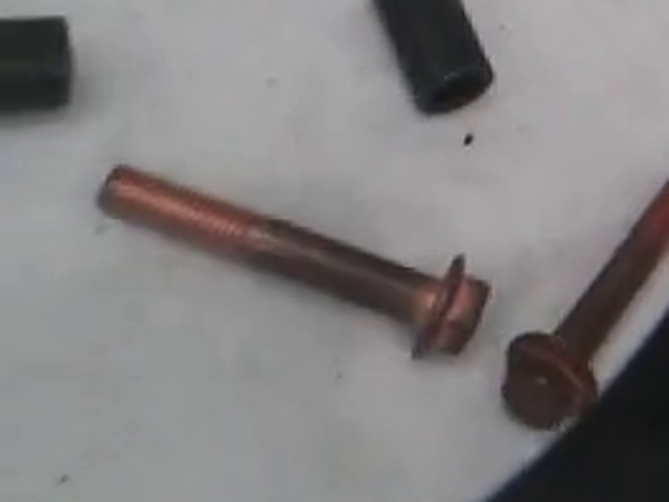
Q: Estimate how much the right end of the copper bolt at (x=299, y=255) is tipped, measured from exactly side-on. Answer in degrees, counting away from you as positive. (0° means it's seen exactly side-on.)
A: -2
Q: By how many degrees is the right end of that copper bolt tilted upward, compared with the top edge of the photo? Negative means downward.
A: -20
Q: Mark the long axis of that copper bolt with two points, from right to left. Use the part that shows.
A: (x=479, y=321) and (x=104, y=184)
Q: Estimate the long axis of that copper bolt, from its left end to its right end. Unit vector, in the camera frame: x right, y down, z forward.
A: [0.92, 0.39, -0.02]
